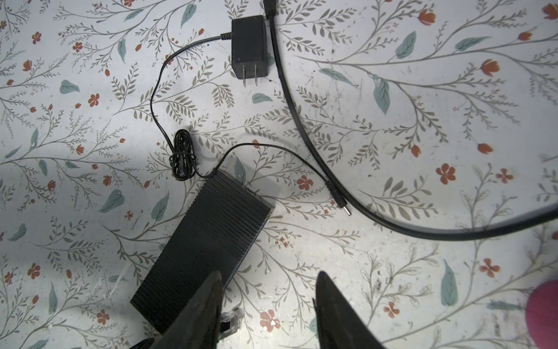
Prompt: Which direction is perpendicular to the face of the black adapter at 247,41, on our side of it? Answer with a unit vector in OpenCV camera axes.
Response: [-0.09, -0.12, -0.99]

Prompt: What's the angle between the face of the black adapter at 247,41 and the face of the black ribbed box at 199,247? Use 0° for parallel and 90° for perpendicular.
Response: 1°

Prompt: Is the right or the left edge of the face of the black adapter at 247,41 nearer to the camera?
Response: right

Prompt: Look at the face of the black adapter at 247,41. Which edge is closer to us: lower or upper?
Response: lower

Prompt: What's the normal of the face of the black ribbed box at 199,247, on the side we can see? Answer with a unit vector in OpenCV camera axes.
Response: [-0.10, -0.12, -0.99]

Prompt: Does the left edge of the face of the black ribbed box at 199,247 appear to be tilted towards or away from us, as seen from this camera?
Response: away

